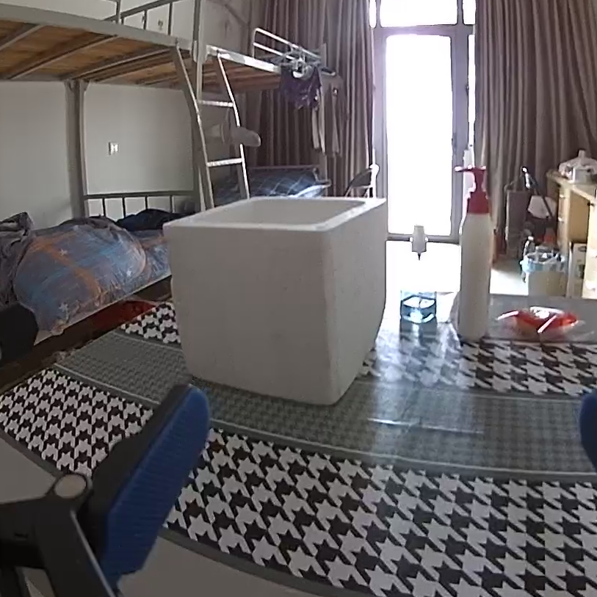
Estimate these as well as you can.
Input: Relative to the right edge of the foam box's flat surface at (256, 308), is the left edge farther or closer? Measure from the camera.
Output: Farther
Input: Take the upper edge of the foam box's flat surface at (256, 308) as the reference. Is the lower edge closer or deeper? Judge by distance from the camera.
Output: Deeper
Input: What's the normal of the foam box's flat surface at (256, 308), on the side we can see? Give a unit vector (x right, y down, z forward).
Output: x=-0.44, y=0.34, z=-0.83
